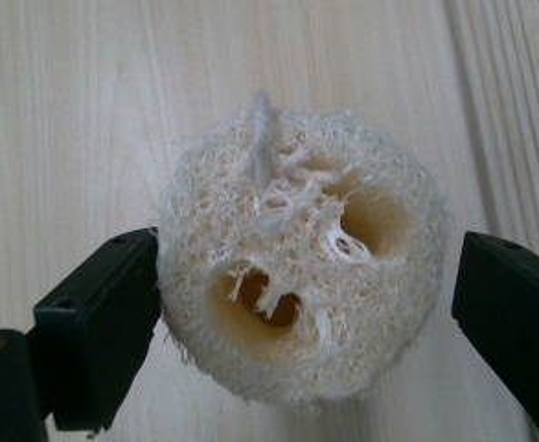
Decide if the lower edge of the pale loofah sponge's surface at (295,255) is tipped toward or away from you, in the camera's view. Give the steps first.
Normal (right, down, forward): [0.01, 0.09, -1.00]
Result: Away.

